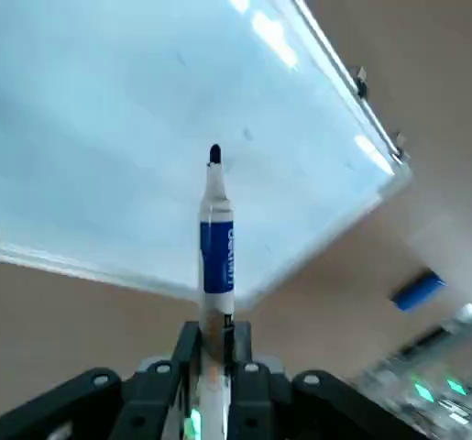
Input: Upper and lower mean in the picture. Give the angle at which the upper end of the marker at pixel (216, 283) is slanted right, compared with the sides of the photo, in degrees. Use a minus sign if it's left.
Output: 0
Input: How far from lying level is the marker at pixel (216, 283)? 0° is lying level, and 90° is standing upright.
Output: 42°
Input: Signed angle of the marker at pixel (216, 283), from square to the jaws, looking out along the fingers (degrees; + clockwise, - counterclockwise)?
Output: 1
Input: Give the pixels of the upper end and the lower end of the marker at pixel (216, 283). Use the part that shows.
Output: (216, 145) and (216, 439)
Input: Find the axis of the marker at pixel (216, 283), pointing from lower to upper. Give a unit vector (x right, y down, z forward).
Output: x=0.00, y=-1.00, z=-0.05
